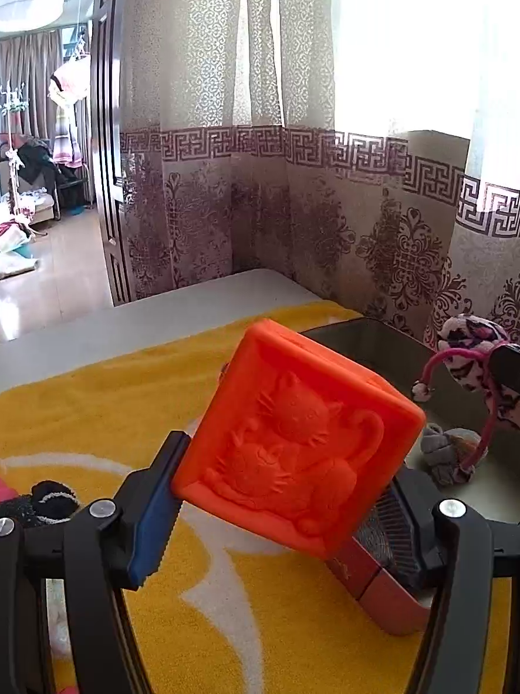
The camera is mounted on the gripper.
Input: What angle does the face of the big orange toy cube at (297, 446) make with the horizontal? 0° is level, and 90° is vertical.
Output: 57°
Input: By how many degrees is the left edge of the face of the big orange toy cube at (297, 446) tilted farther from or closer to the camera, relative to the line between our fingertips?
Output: farther by 3°
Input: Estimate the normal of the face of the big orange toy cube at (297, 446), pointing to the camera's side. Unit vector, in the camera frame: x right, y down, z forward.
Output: (-0.09, 0.02, -1.00)
